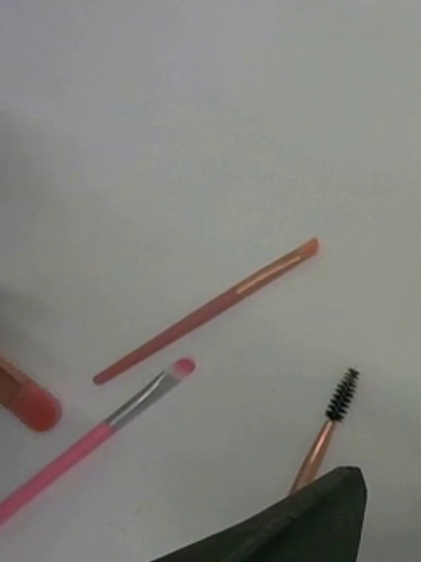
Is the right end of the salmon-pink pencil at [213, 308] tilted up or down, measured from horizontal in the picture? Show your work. Ends: right [319, 242]; left [95, 382]
Result: Up
